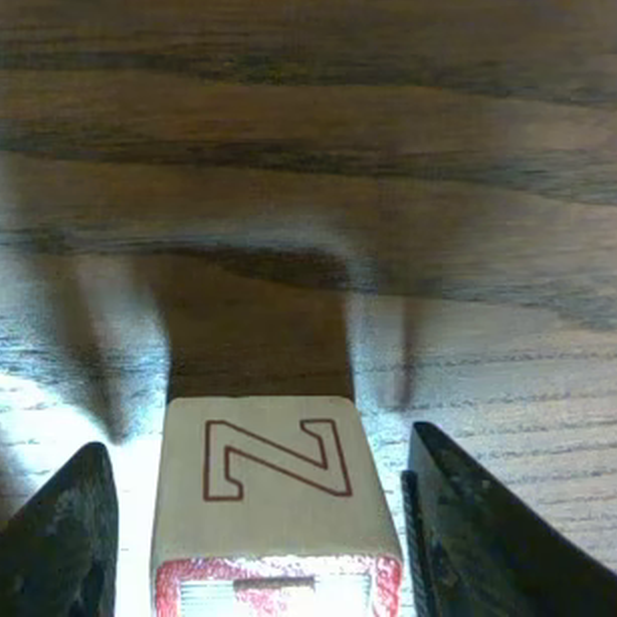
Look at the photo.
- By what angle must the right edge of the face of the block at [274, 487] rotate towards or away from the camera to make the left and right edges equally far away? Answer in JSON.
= {"turn": "towards", "degrees": 2}
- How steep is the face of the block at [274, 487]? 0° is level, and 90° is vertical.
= 88°
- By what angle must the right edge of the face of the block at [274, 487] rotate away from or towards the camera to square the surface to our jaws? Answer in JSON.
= {"turn": "none", "degrees": 0}
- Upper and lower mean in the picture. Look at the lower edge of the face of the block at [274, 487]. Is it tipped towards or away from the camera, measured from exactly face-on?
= Towards
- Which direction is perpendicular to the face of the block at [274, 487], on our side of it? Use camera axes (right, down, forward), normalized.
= (0.05, -0.86, -0.51)
